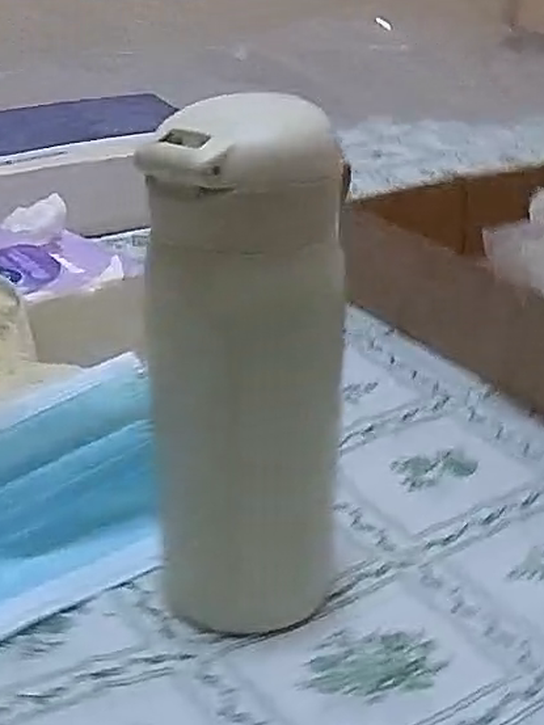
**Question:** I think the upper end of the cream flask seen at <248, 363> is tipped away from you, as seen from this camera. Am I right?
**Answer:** no

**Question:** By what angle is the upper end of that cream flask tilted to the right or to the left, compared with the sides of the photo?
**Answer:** to the left by 1°

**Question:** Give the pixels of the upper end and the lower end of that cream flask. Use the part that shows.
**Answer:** <245, 92> and <251, 635>

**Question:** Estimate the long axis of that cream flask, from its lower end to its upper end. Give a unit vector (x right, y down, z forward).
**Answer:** [0.00, -0.92, -0.40]

